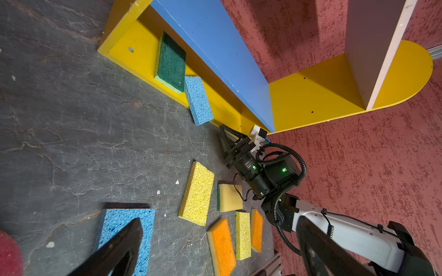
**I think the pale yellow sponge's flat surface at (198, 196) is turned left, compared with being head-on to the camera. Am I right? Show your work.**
Normal (right, down, forward): [0.82, -0.22, -0.53]
Result: No

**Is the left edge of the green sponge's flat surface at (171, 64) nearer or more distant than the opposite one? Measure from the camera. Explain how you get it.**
Normal (right, down, forward): [0.82, -0.21, -0.54]
Result: Nearer

